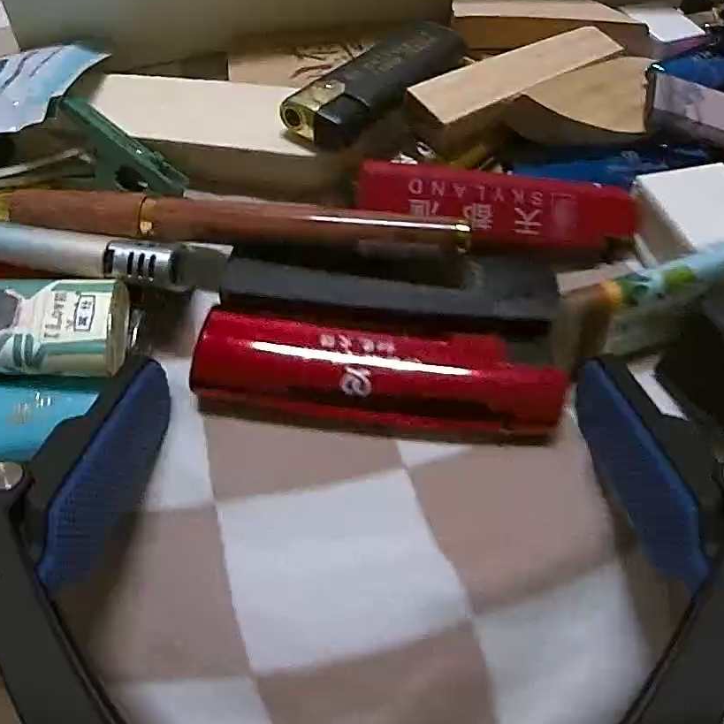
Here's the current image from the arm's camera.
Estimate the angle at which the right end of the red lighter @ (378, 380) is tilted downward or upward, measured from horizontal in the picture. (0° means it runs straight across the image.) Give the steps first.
Ends: right (566, 397); left (192, 351)
Result: down by 7°
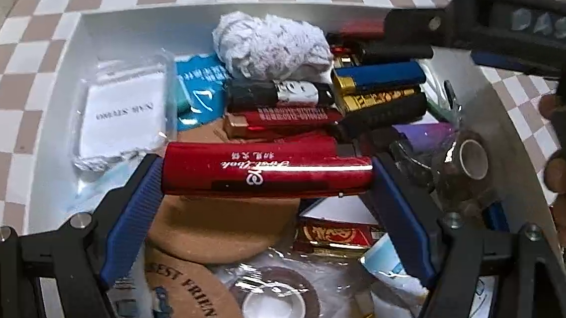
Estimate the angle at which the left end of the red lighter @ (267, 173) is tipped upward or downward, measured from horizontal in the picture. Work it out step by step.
Ends: left (161, 168); right (373, 169)
Result: 0°
